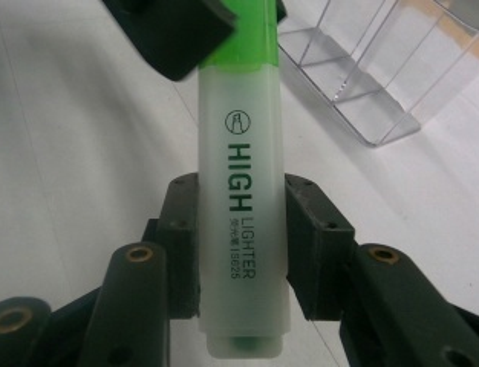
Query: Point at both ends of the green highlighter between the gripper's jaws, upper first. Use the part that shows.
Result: [240, 0] and [242, 358]
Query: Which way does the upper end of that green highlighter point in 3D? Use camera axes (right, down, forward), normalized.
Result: (0.00, -1.00, -0.02)
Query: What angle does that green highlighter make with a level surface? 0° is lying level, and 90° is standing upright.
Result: 34°
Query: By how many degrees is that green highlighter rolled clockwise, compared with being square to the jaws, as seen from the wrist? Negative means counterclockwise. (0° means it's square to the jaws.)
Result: -1
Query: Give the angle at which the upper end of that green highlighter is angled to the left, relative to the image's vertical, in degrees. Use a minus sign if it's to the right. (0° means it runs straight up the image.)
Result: 0
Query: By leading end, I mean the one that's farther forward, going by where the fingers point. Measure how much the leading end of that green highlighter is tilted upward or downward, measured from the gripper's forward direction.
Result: 73° up
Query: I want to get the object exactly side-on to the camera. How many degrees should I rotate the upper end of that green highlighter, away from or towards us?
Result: turn it 1° away from us
